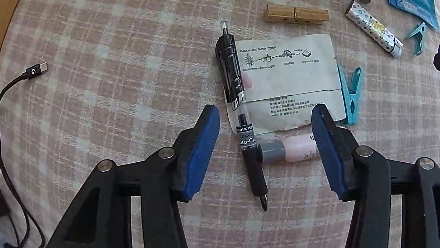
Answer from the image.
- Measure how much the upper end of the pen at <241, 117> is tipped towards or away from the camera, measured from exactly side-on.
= towards the camera by 4°
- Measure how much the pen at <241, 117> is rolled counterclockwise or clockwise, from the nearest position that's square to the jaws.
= counterclockwise by 16°
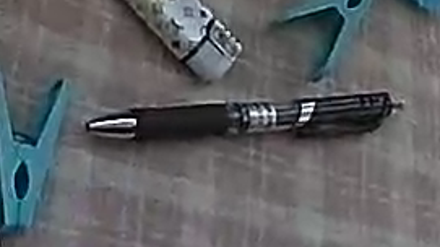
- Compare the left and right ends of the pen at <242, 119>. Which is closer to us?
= the left end
